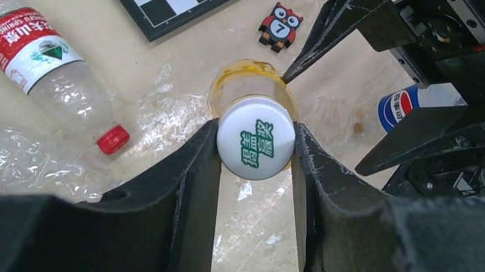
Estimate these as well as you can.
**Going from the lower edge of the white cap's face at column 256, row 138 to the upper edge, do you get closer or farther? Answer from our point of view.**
Closer

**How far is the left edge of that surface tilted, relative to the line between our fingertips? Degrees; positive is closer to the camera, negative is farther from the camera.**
4

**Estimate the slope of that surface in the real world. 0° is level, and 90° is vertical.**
25°

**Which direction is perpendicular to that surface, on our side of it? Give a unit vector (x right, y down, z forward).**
(-0.01, 0.22, -0.98)

